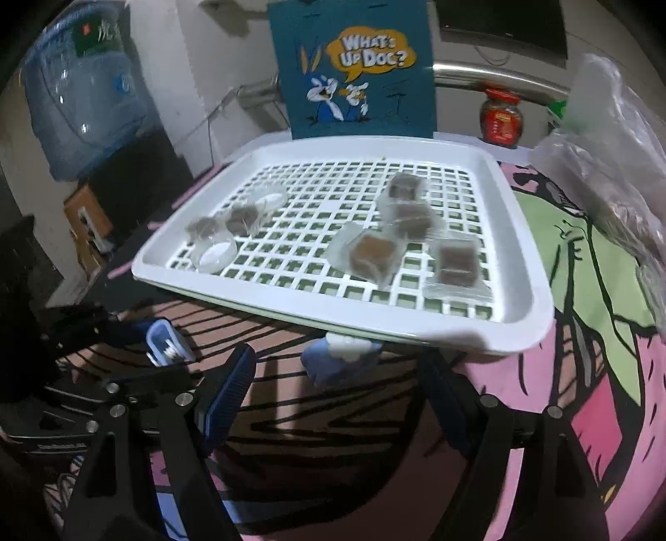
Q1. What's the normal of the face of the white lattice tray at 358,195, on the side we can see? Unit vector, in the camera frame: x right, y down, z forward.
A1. [-0.15, -0.69, -0.71]

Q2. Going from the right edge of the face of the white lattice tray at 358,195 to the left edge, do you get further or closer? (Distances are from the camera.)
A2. Further

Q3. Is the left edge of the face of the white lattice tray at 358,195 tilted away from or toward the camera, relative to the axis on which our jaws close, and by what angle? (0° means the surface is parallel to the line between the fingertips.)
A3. Away by 9 degrees

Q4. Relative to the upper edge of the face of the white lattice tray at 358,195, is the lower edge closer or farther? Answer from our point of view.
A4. Closer

